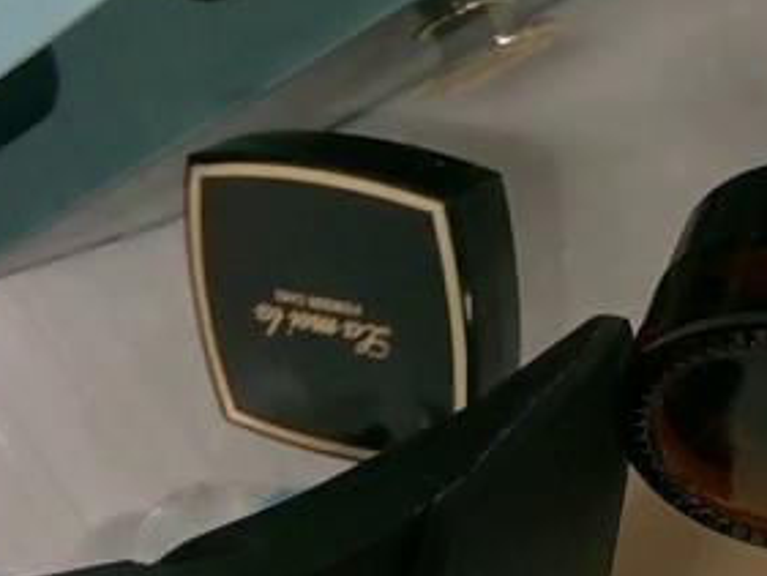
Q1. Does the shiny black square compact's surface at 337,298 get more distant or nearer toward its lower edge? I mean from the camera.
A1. More distant

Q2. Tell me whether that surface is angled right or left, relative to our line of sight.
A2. Left

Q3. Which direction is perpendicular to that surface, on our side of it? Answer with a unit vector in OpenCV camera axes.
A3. (-0.58, 0.34, -0.74)

